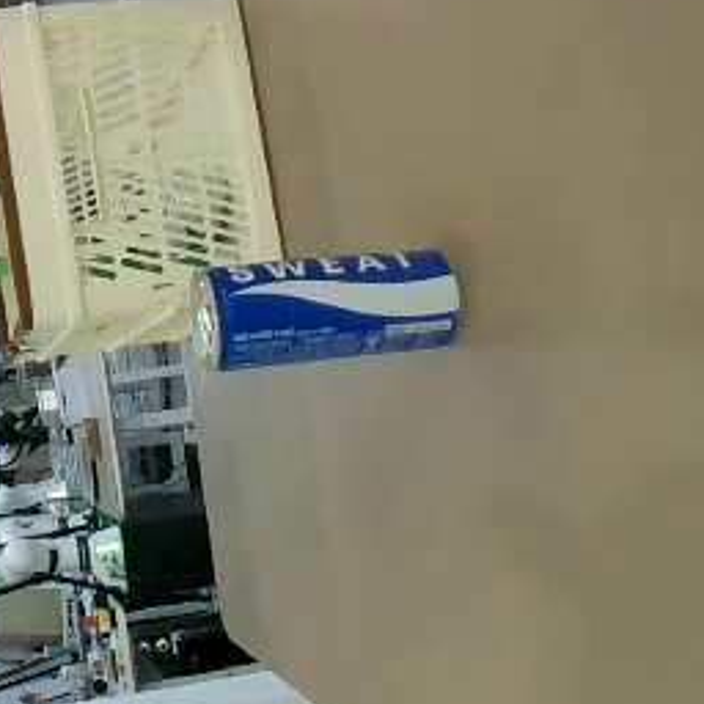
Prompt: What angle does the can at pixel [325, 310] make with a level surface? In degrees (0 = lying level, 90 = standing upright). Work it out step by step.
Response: Ends: left [193, 322]; right [458, 300]
Axis, right to left (right, down, forward): [-0.94, 0.10, -0.34]
Up: [-0.92, 0.11, -0.39]
Result: 87 degrees

